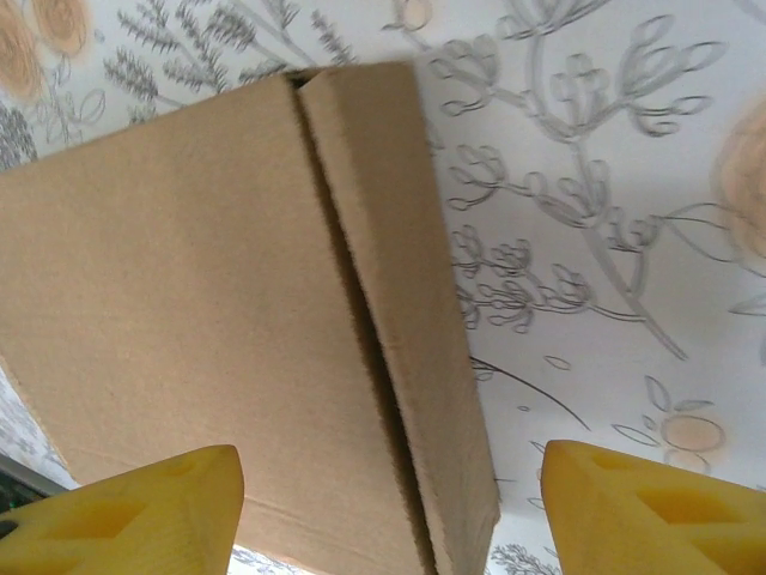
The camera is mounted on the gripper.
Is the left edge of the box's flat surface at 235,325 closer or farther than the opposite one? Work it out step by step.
Normal (right, down, forward): x=-0.46, y=0.40, z=-0.79
Result: farther
